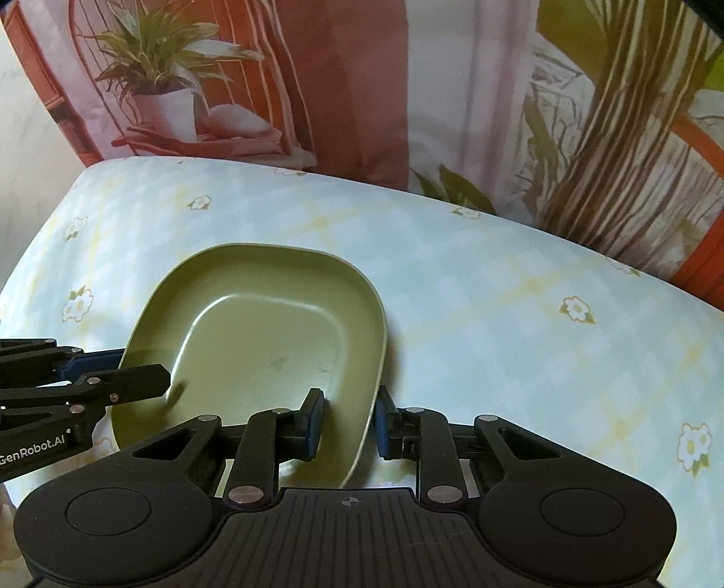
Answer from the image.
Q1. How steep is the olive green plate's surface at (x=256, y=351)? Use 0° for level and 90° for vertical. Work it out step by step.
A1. Normal (right, down, forward): (-0.10, -0.47, -0.88)
Up: (-0.07, -0.54, -0.84)
Result: 5°.

